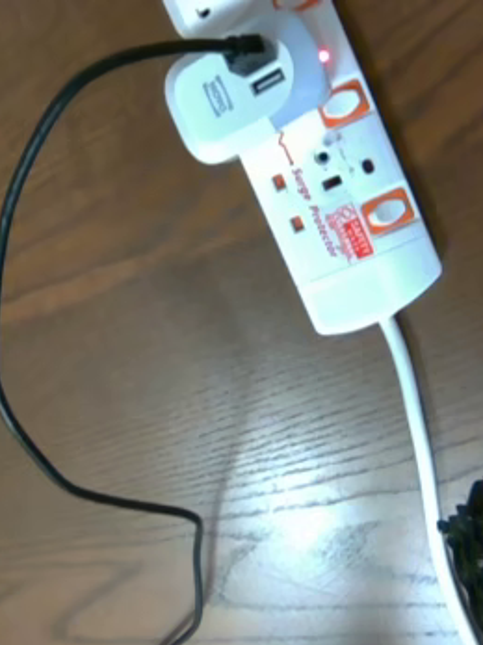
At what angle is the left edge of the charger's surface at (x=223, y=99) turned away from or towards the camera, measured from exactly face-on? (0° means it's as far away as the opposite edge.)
away by 18°

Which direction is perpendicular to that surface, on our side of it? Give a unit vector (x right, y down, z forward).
x=-0.28, y=0.33, z=-0.90

